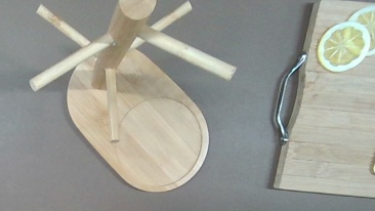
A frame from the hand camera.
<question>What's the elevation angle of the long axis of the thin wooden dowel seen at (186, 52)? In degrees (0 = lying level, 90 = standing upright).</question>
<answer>20 degrees</answer>
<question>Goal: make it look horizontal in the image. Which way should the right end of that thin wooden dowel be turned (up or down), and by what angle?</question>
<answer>turn it 25 degrees up</answer>
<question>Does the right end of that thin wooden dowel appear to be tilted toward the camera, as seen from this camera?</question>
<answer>yes</answer>
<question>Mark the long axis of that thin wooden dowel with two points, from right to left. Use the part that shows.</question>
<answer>(233, 74) and (140, 30)</answer>
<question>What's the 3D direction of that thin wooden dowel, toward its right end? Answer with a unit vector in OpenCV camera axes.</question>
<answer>[0.87, 0.47, -0.14]</answer>
